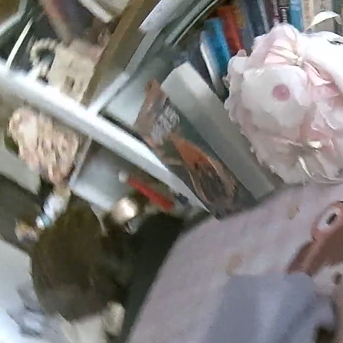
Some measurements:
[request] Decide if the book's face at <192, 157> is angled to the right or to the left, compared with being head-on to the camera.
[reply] To the left
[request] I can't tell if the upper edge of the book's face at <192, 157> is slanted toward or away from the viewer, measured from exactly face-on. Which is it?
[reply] Toward the viewer
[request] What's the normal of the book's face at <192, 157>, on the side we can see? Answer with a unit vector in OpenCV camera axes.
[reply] (-0.70, 0.62, -0.36)
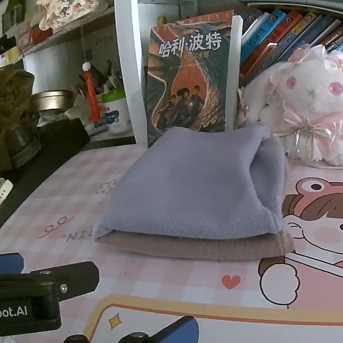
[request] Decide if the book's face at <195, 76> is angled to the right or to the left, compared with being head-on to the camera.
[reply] To the left
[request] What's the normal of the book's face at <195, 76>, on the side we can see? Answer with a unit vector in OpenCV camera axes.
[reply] (-0.63, 0.23, -0.74)
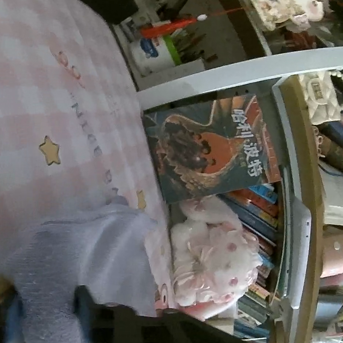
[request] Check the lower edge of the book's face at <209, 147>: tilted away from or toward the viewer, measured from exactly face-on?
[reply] Toward the viewer
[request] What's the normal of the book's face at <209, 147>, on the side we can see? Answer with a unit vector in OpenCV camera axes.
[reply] (0.03, -0.14, -0.99)
